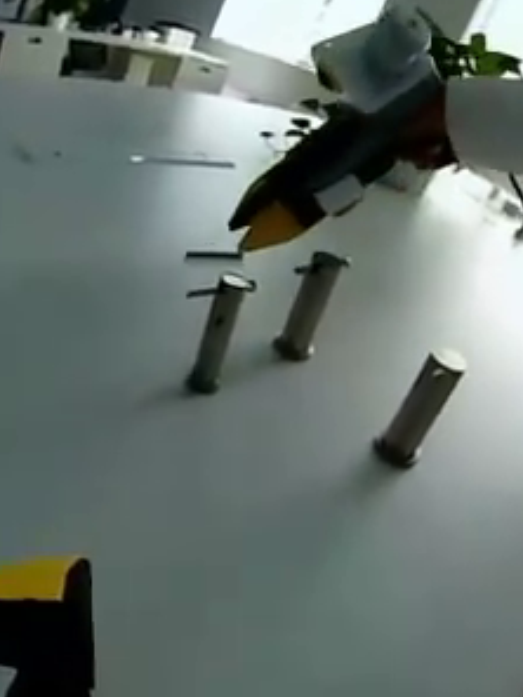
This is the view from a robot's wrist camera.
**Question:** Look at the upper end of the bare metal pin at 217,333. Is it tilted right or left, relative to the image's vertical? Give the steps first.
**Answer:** Ends: upper 235,272; lower 201,393
Result: Right.

